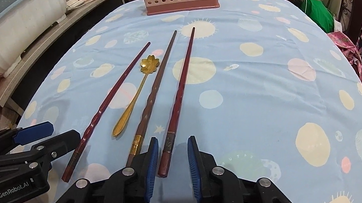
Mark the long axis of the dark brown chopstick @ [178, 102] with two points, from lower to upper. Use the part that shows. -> [161, 177] and [194, 27]
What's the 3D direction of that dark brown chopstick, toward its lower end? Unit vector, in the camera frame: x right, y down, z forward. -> (-0.16, 0.79, -0.59)
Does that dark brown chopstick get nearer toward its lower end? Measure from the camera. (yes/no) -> yes
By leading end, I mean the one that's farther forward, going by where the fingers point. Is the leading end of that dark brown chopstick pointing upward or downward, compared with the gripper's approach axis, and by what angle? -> up by 40°
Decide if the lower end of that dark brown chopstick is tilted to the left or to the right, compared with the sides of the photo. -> left
